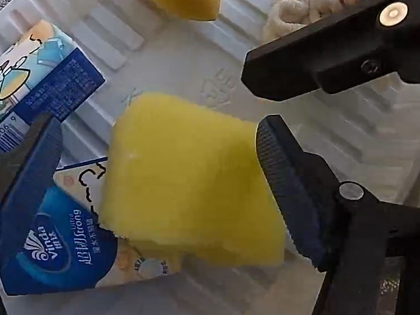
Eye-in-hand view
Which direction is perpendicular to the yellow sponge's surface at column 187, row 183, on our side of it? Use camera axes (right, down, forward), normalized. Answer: (0.30, -0.17, -0.94)
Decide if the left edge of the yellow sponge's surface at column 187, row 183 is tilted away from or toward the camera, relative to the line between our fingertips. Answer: Toward the camera
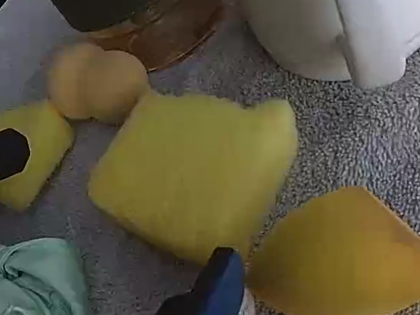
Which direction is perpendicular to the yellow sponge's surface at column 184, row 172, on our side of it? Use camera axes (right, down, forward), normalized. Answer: (-0.40, -0.48, -0.78)
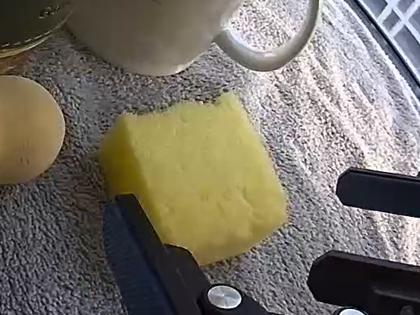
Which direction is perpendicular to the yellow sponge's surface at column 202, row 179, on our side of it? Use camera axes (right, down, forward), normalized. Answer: (0.58, -0.50, -0.64)
